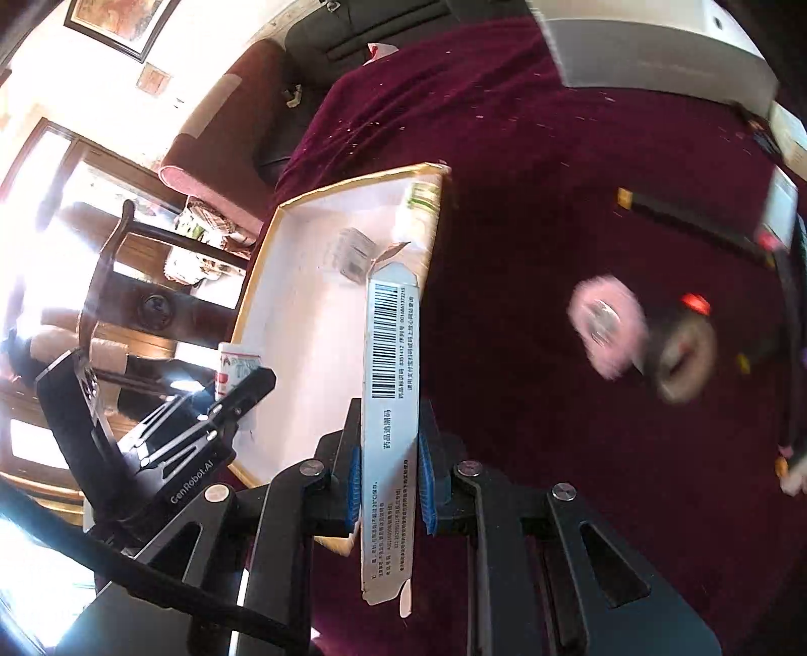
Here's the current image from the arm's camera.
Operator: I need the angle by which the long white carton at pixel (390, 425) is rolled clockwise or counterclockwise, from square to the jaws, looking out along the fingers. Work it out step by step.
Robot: Ends: upper (397, 242); lower (382, 605)
Axis, lower to upper (right, down, forward): [0.03, -0.97, 0.24]
Fingers: [-0.04, -0.24, 0.97]
Result: clockwise by 2°
